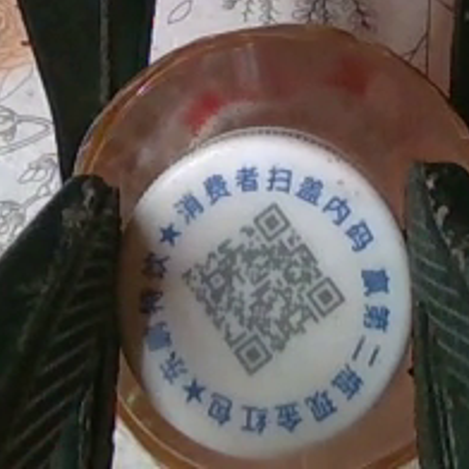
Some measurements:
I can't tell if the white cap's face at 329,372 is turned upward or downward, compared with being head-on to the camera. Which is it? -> Down
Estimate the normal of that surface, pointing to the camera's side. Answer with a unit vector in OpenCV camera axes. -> x=-0.12, y=0.25, z=-0.96
